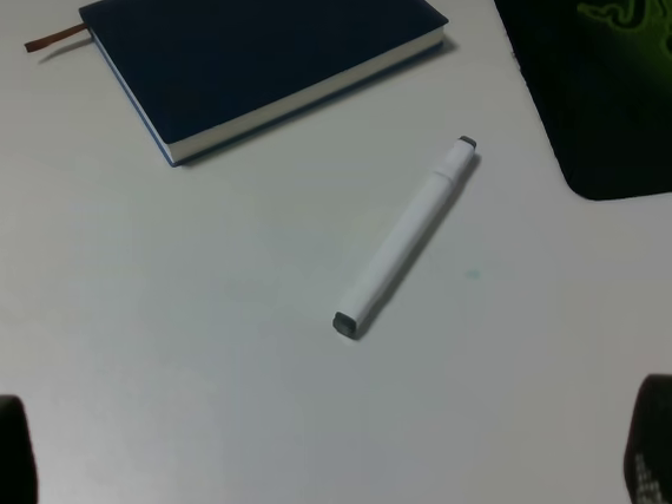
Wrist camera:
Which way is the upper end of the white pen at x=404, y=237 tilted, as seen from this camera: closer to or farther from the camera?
Farther from the camera
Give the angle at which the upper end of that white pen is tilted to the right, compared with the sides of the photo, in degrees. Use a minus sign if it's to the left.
34
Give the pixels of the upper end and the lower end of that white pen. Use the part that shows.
x=471, y=139 and x=340, y=332
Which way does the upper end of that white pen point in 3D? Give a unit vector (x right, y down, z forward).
[0.52, -0.72, 0.47]
